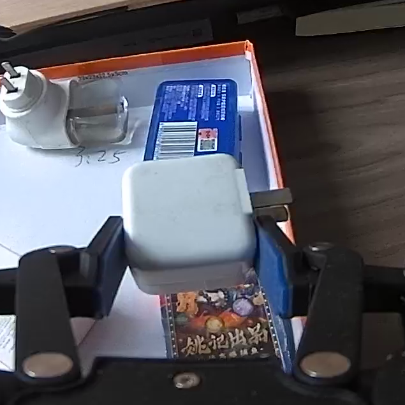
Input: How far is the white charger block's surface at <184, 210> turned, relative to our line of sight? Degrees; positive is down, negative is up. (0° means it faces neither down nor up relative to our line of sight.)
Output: -31
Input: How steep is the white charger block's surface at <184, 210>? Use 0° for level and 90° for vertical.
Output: 10°.
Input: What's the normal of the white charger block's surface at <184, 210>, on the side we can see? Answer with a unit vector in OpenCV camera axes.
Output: x=0.01, y=-0.54, z=-0.84
